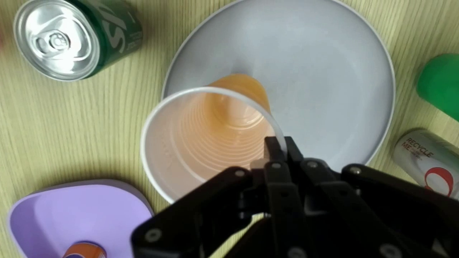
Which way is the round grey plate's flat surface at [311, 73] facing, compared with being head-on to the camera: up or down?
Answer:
down
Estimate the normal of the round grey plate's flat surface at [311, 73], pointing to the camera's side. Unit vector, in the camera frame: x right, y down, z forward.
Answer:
x=0.01, y=0.41, z=-0.91
